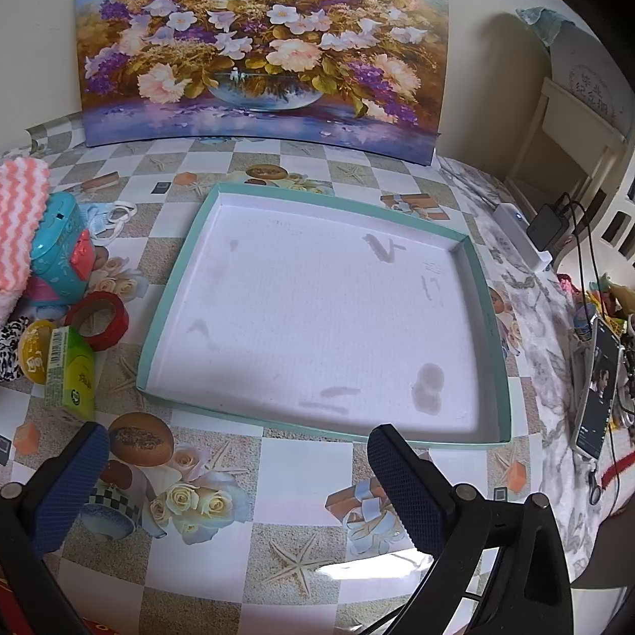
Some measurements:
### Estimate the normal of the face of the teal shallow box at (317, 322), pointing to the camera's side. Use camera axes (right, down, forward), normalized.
[0.20, -0.52, -0.83]

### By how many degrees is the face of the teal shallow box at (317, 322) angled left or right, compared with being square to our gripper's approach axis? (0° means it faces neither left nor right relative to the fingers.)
Left by 3°.

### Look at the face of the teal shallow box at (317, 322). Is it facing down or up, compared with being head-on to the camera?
Up.

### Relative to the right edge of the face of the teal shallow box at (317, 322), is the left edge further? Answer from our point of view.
Nope.

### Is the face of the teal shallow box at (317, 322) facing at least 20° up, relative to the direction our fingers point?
Yep.

